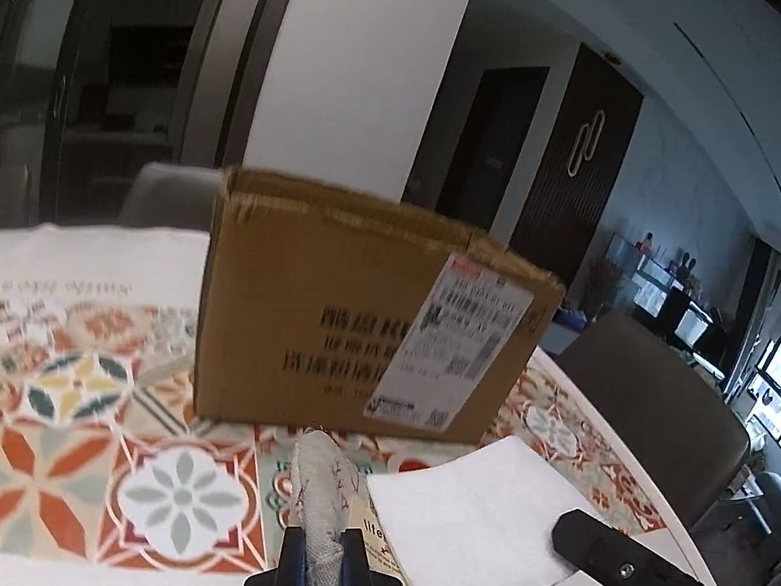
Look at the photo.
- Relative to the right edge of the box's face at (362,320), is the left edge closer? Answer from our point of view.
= Yes.
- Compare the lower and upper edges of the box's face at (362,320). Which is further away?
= Lower.
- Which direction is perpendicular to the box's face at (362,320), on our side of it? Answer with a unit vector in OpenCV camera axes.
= (0.28, 0.42, -0.86)
